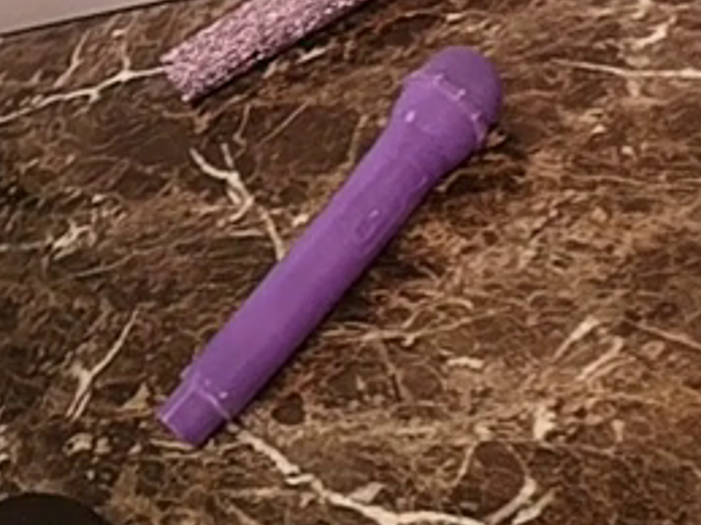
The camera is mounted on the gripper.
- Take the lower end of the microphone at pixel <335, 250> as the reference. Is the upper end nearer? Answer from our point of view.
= no
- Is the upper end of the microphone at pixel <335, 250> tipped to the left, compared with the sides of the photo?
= no
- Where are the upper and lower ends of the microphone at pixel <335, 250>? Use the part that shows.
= <483, 57> and <174, 432>
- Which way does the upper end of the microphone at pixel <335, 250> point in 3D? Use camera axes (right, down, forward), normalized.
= [0.63, -0.73, 0.27]
